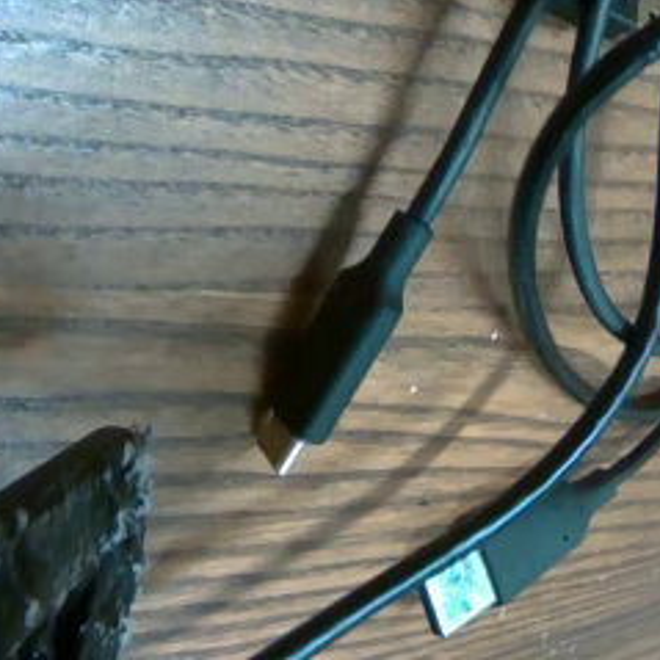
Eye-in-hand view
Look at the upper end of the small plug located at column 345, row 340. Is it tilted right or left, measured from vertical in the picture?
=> right
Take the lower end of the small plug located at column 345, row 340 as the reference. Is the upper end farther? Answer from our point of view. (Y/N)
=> N
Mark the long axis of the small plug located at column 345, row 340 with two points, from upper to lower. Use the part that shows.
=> column 415, row 218 and column 270, row 469
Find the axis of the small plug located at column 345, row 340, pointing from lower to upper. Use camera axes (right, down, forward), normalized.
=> x=0.48, y=-0.84, z=-0.24
